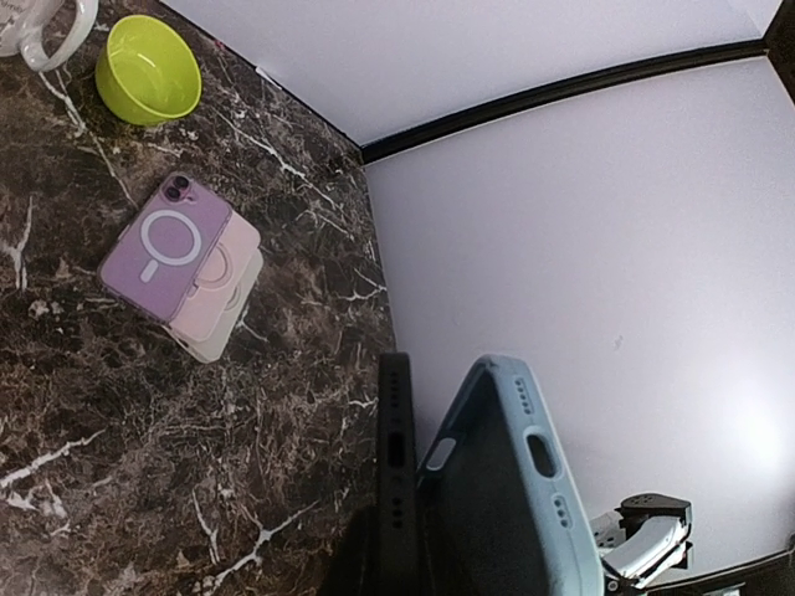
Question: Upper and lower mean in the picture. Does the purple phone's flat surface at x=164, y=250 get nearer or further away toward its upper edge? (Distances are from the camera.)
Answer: Further away.

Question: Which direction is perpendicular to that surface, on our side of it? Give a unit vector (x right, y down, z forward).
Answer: (0.71, -0.42, -0.57)

